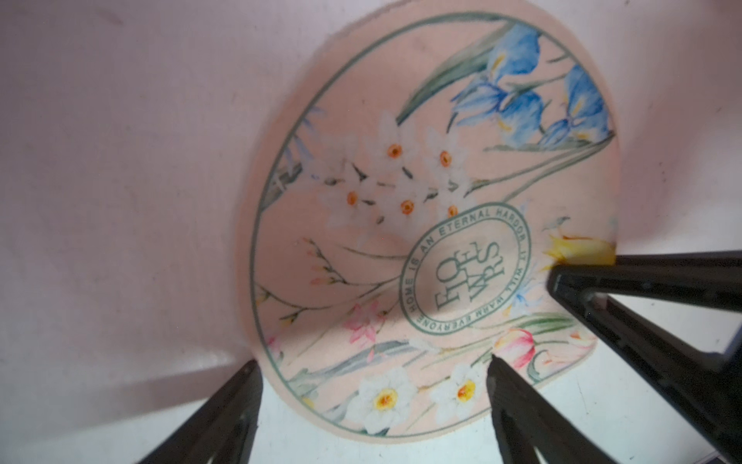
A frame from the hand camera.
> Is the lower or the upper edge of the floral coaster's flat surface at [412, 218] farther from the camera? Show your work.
Normal (right, down, forward): [0.29, 0.31, -0.91]
Result: The lower edge
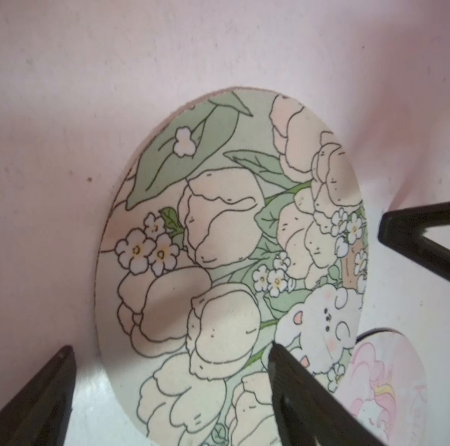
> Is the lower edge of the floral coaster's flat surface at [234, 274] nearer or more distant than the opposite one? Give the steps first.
Normal (right, down, forward): [0.59, 0.09, -0.80]
Result: More distant
